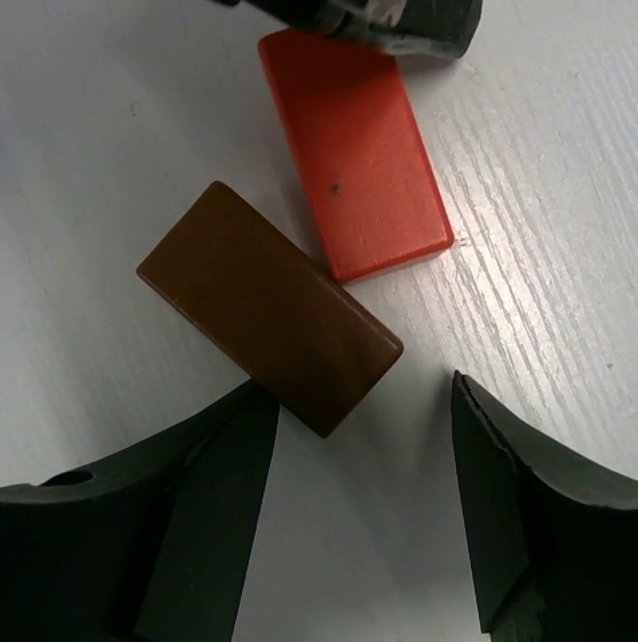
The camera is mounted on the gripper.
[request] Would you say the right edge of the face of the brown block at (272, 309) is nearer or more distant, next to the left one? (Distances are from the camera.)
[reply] Nearer.
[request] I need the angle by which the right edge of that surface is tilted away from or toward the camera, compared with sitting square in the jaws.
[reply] Away from the camera by 1°.
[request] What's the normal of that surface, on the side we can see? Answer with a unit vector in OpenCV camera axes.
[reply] [-0.11, 0.02, -0.99]
